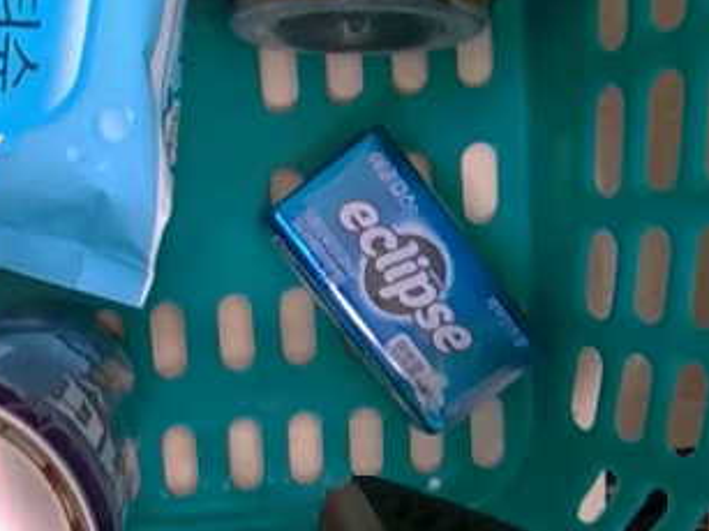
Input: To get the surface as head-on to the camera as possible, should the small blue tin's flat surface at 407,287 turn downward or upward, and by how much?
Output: Turn it 2 degrees up
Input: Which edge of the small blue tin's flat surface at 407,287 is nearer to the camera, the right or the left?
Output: Left
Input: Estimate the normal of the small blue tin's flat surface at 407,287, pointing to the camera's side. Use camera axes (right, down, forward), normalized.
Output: x=0.20, y=0.01, z=-0.98
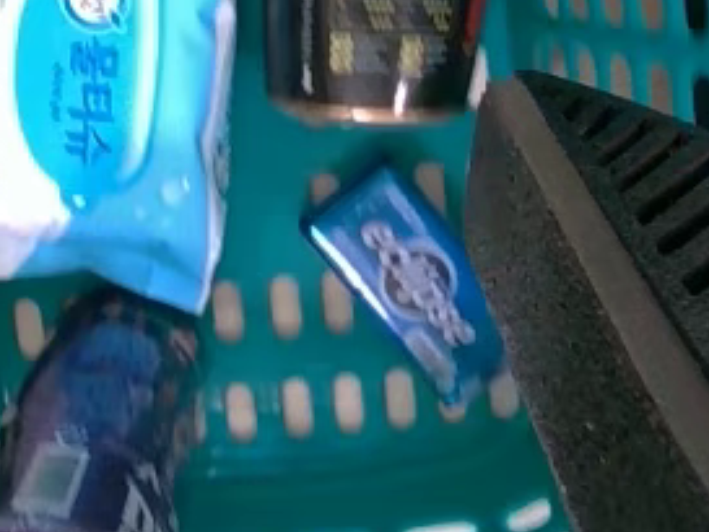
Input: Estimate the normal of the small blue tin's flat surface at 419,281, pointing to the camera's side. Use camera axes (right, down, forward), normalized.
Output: x=0.09, y=0.29, z=-0.95
